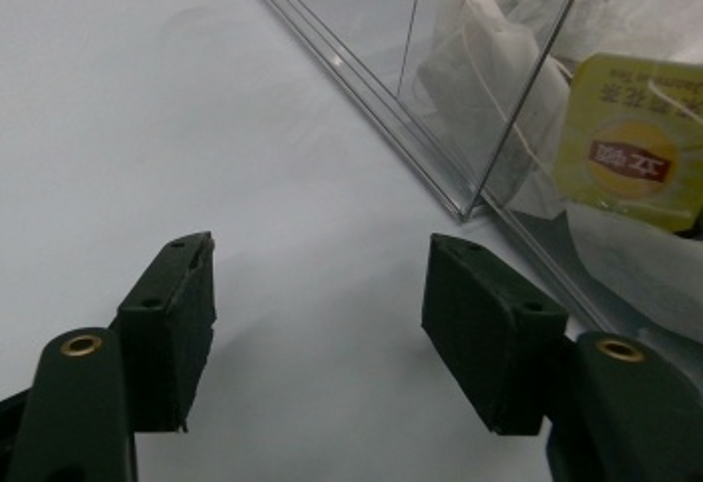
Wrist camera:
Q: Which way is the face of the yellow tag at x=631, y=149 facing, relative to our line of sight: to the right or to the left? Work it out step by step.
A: Normal (right, down, forward): [-0.83, 0.32, -0.45]
Result: Left
